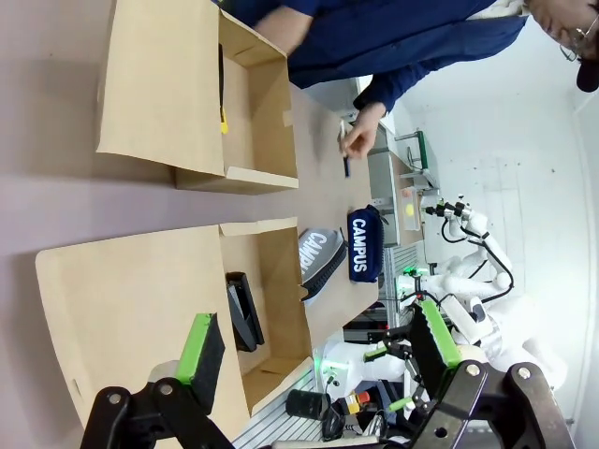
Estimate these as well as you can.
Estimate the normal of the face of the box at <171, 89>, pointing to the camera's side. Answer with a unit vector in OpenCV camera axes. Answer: [0.95, -0.10, -0.31]
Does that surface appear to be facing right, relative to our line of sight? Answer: Yes.
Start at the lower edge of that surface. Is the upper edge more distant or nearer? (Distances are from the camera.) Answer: More distant.
